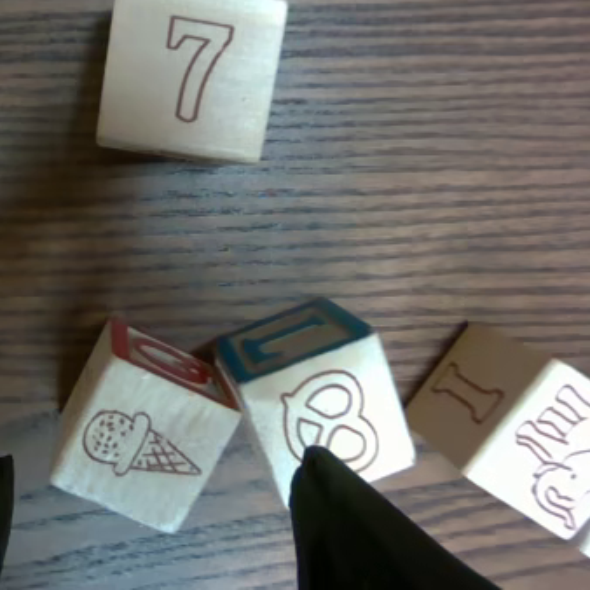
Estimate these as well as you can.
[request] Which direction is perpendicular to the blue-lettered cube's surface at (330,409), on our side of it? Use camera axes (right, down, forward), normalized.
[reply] (0.28, 0.23, -0.93)
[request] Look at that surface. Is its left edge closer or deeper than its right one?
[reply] Closer
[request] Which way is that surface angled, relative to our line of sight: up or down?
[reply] Down
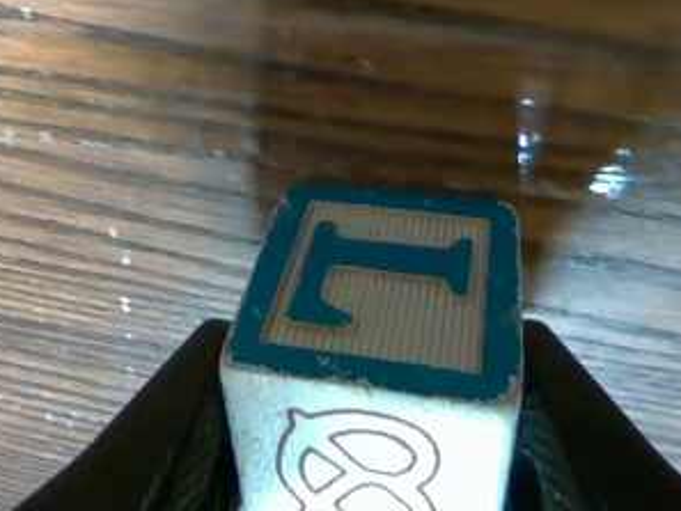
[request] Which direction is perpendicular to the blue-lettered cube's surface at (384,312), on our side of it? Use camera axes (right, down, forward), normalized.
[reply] (-0.02, -0.71, -0.70)
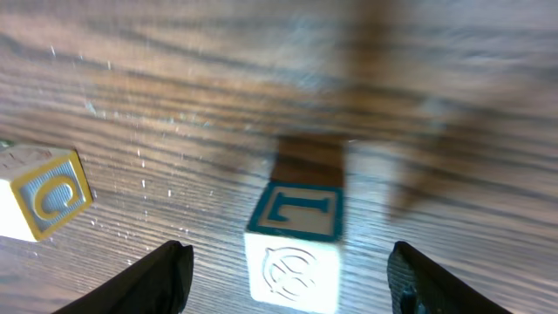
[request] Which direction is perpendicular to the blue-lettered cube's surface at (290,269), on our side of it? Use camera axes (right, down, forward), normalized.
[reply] (-0.22, 0.42, -0.88)
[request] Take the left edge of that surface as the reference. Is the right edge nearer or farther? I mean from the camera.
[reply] Nearer
